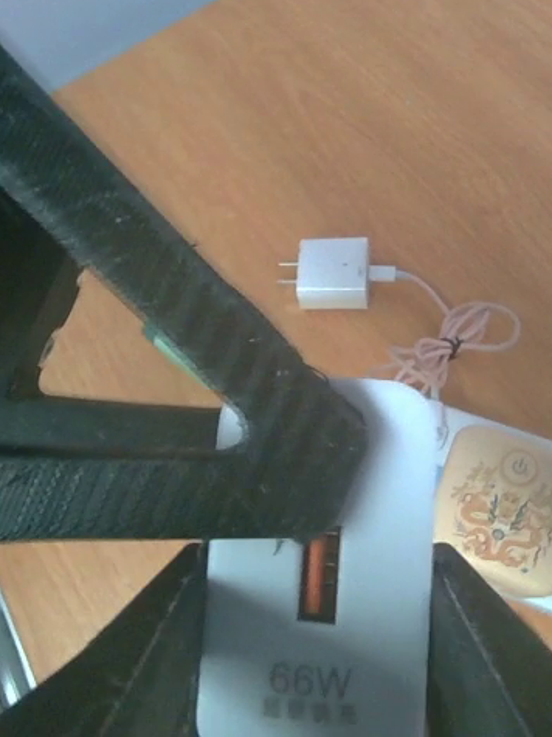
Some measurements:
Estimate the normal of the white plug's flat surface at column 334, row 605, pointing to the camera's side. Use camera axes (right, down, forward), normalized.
[-0.11, -0.16, -0.98]
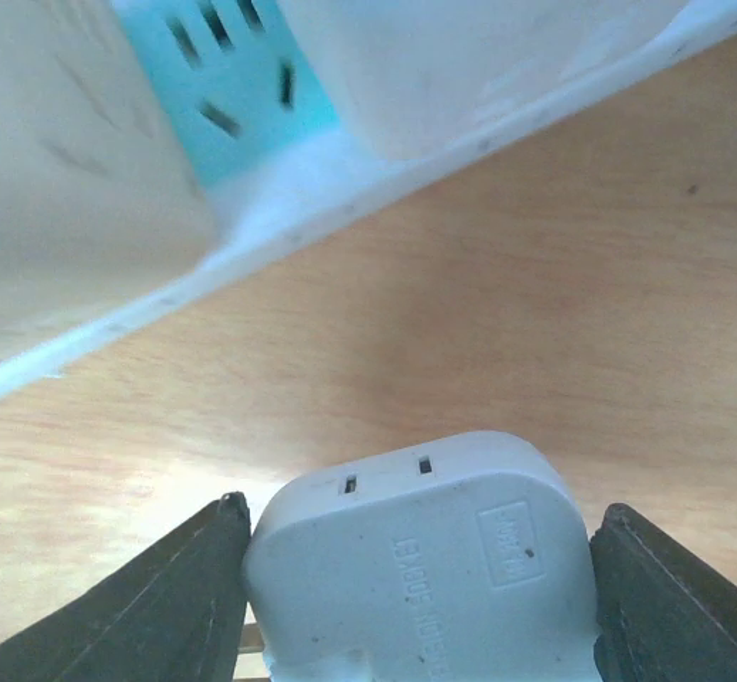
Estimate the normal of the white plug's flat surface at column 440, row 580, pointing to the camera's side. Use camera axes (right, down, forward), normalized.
[-0.04, 0.07, -1.00]
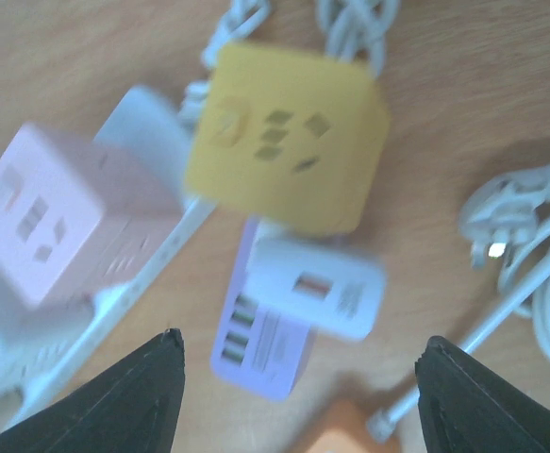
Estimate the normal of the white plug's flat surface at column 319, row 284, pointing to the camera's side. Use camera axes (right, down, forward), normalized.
[-0.31, 0.05, -0.95]
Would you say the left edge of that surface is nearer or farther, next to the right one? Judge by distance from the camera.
farther
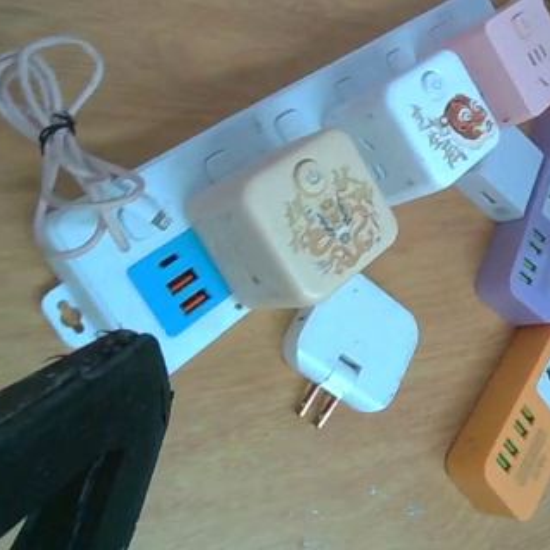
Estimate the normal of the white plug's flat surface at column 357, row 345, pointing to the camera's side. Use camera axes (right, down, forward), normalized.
[0.44, -0.07, -0.90]
